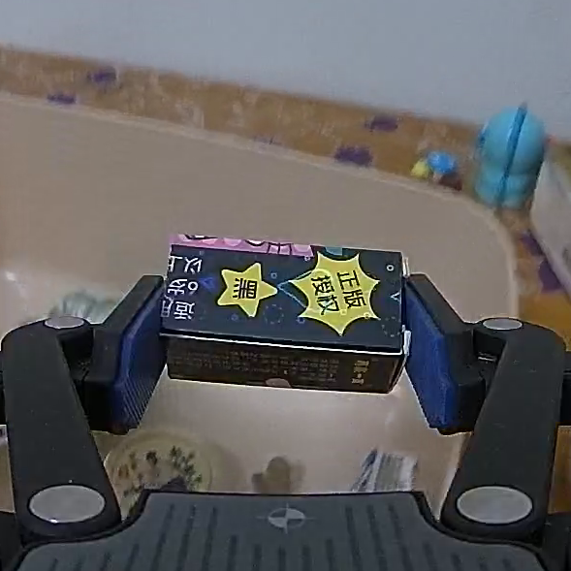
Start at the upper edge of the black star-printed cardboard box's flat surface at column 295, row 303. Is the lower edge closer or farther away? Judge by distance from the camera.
closer

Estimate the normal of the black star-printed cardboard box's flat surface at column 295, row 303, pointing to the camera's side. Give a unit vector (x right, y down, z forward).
[0.03, -0.59, -0.80]

